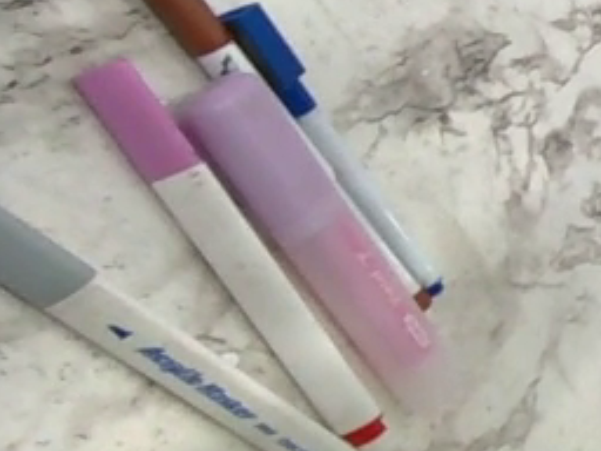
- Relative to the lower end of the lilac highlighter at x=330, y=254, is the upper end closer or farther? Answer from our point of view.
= closer
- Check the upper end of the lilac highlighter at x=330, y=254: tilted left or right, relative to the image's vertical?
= left
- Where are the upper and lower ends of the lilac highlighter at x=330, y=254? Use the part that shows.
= x=203, y=84 and x=445, y=408
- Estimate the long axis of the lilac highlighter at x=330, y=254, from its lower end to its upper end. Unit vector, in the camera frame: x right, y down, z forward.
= [-0.51, -0.80, -0.32]
